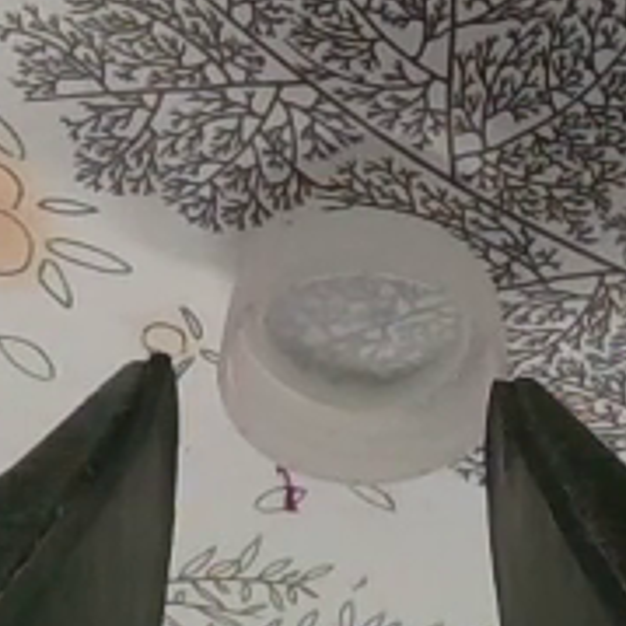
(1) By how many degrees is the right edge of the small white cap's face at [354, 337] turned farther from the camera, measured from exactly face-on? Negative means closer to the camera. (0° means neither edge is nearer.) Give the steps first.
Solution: Normal (right, down, forward): x=-0.11, y=0.53, z=-0.84
Result: -6
